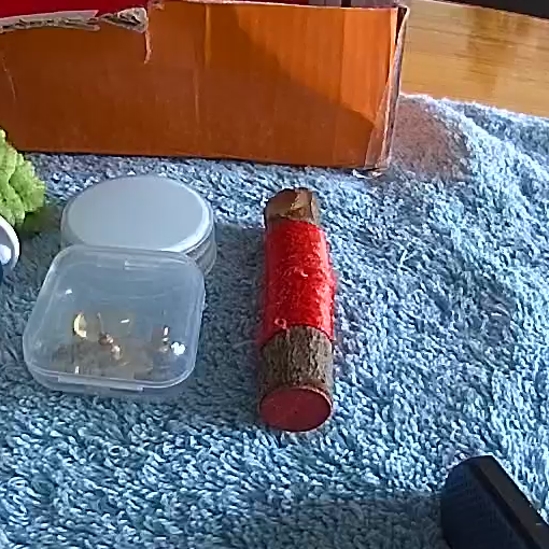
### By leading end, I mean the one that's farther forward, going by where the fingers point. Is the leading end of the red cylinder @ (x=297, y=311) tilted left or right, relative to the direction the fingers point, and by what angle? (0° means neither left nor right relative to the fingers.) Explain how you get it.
Ends: upper (x=295, y=189); lower (x=295, y=433)
Axis, lower to upper (right, down, forward): [0.02, -0.62, 0.78]
Fingers: [-0.16, -0.26, 0.95]
Result: 9 degrees right

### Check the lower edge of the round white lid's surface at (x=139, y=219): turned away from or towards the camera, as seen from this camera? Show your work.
Normal (right, down, forward): [0.11, -0.79, -0.60]
Result: towards the camera

